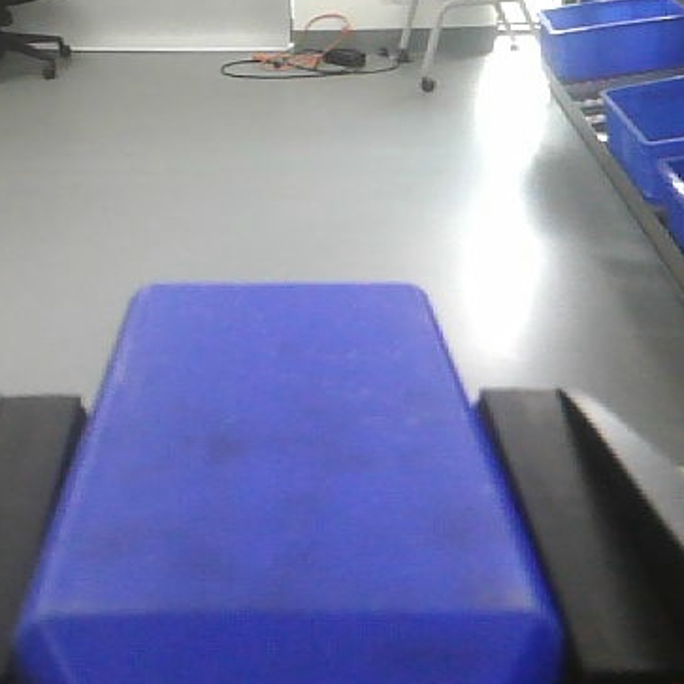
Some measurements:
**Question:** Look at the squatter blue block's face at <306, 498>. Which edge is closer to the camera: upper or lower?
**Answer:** Lower

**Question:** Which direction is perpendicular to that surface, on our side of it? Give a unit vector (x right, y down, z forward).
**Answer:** [0.01, -0.85, -0.53]

